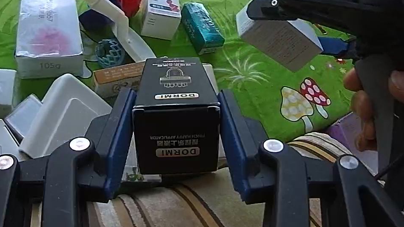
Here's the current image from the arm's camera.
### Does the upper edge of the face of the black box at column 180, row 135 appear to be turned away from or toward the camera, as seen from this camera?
toward

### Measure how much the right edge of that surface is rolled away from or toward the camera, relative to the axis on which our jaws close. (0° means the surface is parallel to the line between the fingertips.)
away by 1 deg

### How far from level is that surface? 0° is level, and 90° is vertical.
58 deg

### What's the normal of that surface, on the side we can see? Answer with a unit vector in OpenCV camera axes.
x=0.13, y=0.47, z=-0.87

